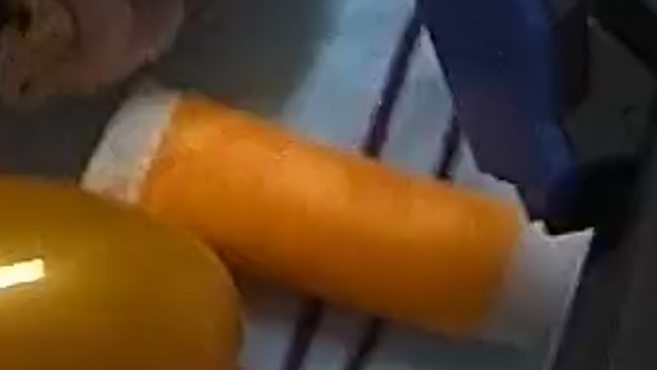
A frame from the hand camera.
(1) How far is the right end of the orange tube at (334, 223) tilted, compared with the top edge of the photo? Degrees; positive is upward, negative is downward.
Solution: -22
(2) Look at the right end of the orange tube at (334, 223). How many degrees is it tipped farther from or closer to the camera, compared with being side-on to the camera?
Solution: 1 degree farther
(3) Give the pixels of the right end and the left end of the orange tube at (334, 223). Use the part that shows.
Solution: (564, 305) and (108, 124)
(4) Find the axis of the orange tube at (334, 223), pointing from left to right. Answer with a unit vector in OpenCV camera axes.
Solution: [0.91, 0.42, 0.00]
